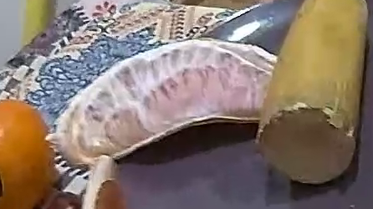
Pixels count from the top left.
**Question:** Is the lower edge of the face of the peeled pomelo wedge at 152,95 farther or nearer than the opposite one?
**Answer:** Nearer

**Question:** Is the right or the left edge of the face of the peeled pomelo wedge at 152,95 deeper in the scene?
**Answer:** Left

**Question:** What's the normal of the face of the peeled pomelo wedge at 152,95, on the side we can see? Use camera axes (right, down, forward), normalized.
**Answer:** x=-0.16, y=-0.54, z=-0.83

